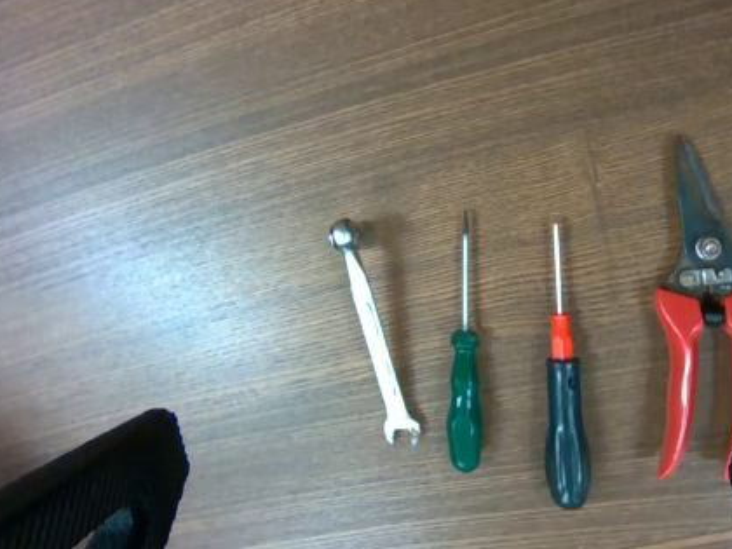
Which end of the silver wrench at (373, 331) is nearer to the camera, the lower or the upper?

Upper

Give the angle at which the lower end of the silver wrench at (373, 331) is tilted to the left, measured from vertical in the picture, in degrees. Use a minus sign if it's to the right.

-16

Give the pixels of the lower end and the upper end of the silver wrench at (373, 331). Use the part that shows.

(407, 449) and (341, 219)

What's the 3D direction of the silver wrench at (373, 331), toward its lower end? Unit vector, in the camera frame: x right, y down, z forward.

[0.27, 0.94, 0.21]

